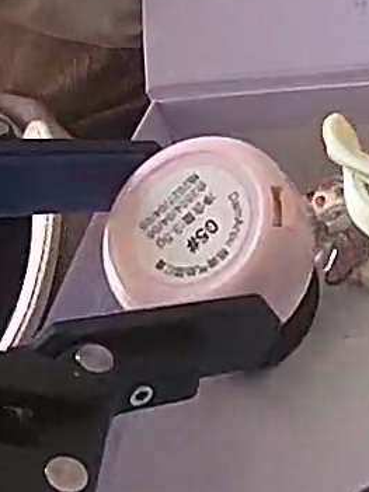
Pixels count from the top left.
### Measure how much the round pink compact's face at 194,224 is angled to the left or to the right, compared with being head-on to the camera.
25 degrees to the left

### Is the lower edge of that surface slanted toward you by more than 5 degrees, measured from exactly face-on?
Yes

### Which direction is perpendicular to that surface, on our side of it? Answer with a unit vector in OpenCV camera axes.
[-0.39, -0.44, -0.81]

